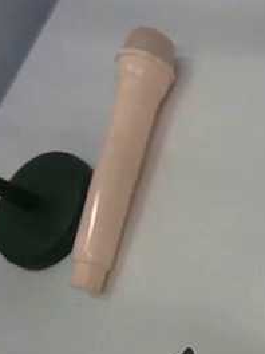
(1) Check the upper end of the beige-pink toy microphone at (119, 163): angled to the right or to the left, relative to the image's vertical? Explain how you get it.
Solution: Ends: upper (155, 30); lower (86, 290)
Result: Right
